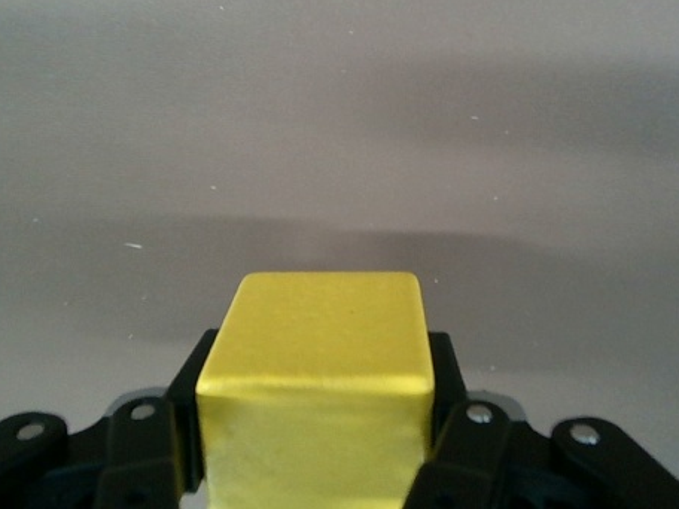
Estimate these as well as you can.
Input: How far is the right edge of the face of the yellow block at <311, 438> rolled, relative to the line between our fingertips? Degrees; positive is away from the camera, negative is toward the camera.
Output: 0
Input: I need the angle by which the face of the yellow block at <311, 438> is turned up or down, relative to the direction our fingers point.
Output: 8 deg down.
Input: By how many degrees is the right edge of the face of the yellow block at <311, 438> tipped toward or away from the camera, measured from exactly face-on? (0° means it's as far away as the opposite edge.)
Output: 5 deg toward.
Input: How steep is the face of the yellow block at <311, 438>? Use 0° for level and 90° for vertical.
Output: 3 deg.
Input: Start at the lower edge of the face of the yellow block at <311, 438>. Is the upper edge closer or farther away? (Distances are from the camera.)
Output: Closer.
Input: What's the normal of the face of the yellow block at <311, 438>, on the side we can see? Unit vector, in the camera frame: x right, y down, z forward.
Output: (-0.04, 0.42, -0.91)
